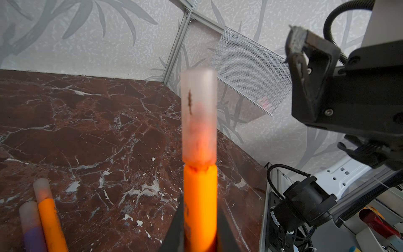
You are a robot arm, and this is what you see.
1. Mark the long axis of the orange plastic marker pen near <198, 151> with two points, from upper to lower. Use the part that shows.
<195, 68> and <201, 251>
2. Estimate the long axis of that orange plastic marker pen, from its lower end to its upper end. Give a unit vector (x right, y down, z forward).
x=-0.04, y=-0.99, z=-0.14
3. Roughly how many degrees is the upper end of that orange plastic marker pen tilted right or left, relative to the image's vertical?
left by 2 deg
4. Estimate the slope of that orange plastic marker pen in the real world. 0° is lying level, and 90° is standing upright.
54 deg
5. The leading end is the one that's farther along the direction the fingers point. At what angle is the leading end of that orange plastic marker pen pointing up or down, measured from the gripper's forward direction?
up by 71 deg
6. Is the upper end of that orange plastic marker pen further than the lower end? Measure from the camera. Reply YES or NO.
NO
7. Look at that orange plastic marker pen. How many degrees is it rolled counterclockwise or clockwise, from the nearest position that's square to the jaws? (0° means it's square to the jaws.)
counterclockwise by 2 deg
